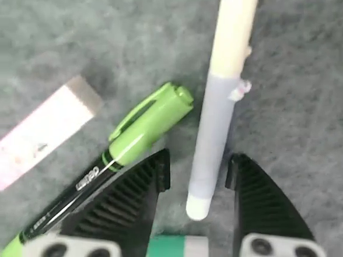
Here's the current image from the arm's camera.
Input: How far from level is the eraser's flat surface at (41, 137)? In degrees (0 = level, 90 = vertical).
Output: 1 degree
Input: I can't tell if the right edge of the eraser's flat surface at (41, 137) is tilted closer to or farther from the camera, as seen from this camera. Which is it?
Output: closer to the camera
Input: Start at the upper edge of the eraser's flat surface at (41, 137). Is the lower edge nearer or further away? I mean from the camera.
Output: further away
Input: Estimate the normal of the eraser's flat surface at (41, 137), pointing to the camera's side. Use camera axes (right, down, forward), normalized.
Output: x=-0.10, y=0.41, z=-0.90
